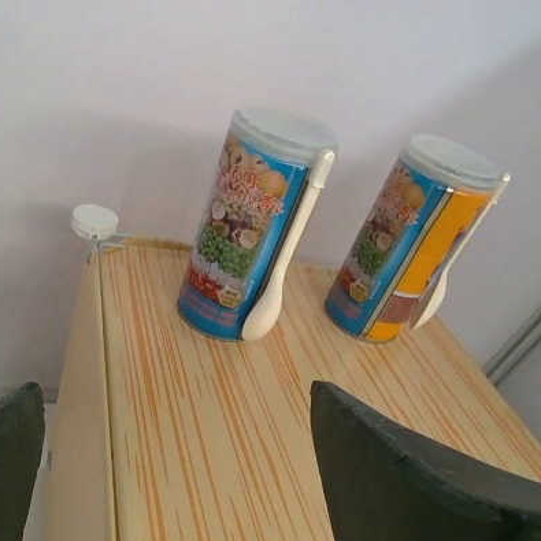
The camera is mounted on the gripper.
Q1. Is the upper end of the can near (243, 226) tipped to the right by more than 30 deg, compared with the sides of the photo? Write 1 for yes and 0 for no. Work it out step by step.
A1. Ends: upper (282, 107); lower (208, 335)
Result: 0

